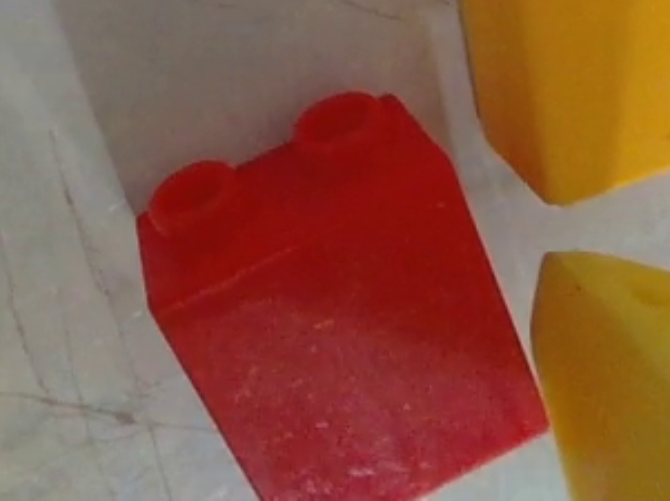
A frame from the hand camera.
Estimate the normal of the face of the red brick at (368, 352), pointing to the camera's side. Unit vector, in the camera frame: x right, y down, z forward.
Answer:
x=0.27, y=0.53, z=-0.81
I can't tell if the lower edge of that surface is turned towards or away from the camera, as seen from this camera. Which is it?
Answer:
Away
